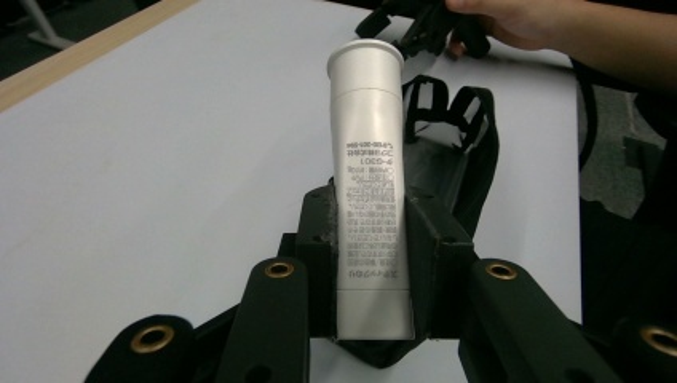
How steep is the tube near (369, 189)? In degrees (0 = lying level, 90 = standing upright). 22 deg
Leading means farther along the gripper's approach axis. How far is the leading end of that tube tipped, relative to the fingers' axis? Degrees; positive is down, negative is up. -54
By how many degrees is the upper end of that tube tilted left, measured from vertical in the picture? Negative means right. 3
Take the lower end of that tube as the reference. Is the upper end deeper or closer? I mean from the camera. deeper
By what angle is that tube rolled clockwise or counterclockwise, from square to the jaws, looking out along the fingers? 2 deg counterclockwise
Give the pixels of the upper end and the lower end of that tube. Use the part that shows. (360, 40) and (378, 339)
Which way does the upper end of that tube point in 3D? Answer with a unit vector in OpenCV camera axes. (-0.03, -0.95, 0.32)
